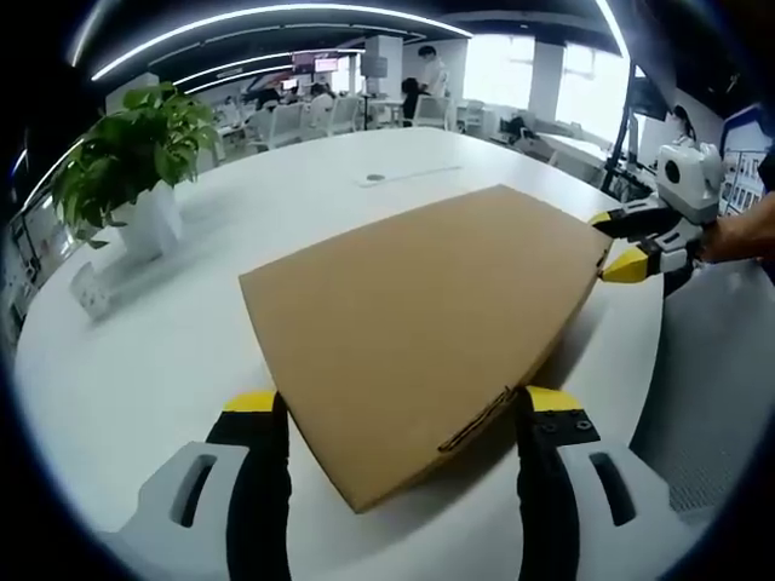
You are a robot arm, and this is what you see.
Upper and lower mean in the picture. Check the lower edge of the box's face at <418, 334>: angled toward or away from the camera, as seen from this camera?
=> toward
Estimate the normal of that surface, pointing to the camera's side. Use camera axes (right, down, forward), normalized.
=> [-0.03, -0.74, -0.67]
